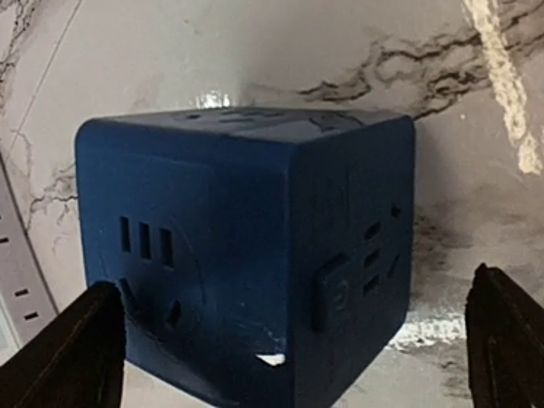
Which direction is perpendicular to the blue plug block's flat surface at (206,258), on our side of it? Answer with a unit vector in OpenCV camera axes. x=-0.54, y=0.21, z=-0.82
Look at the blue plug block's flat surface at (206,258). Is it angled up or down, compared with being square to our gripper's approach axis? Up.
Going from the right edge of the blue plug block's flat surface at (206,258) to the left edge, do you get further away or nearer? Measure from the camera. Further away.
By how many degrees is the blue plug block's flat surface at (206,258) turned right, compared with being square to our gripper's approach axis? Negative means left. -34
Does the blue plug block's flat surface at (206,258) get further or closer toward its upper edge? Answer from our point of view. Closer.
